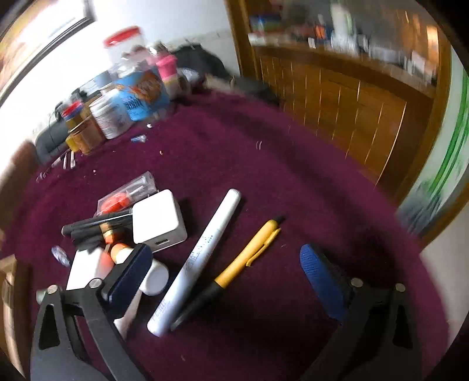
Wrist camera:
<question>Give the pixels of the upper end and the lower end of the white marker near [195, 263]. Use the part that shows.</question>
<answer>[236, 189] and [153, 334]</answer>
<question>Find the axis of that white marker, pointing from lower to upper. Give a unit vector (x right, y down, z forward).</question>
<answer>[0.41, -0.72, 0.56]</answer>
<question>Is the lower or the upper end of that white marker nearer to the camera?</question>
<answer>Lower.</answer>
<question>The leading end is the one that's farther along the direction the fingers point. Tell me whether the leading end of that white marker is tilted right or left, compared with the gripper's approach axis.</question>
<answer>Right.</answer>
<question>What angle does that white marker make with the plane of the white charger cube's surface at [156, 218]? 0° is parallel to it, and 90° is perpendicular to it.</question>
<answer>2 degrees.</answer>
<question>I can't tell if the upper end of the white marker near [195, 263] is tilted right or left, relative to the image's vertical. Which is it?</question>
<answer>Right.</answer>
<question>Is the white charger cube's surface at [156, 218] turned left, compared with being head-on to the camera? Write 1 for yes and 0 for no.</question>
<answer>1</answer>
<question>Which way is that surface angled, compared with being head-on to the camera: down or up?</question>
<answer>Up.</answer>
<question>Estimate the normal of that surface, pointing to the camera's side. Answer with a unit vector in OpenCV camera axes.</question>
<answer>[-0.15, -0.62, -0.77]</answer>
